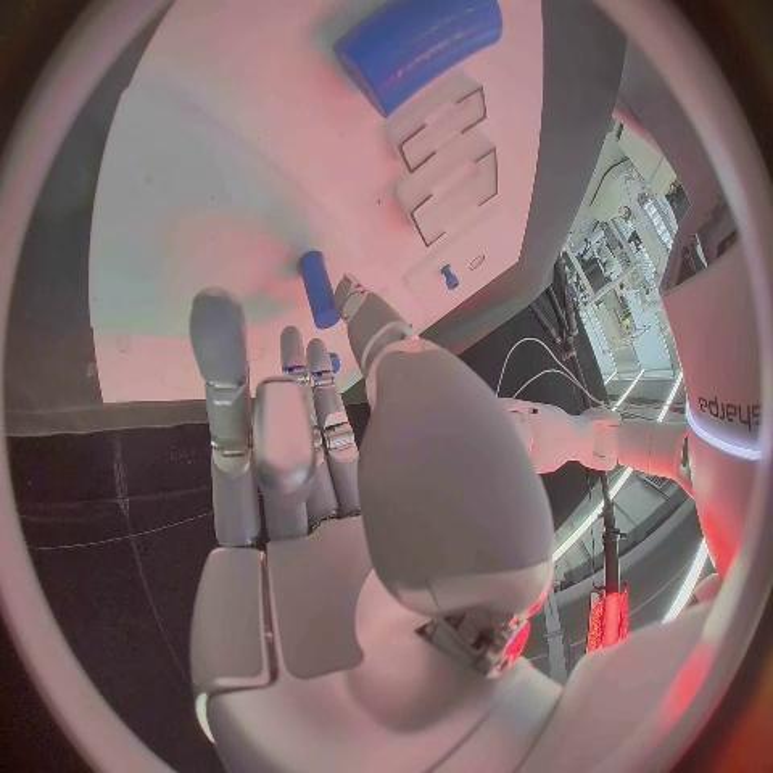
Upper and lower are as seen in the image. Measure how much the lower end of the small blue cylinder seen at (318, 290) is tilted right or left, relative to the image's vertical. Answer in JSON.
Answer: {"direction": "right", "degrees": 15}
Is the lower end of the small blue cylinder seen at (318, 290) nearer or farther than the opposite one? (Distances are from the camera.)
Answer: Nearer.
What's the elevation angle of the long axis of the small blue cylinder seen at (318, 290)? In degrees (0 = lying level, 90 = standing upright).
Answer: 86°.
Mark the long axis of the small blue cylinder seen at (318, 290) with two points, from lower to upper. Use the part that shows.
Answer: (329, 327) and (308, 252)
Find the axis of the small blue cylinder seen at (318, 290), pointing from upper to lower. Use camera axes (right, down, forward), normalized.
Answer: [0.39, 0.89, -0.25]
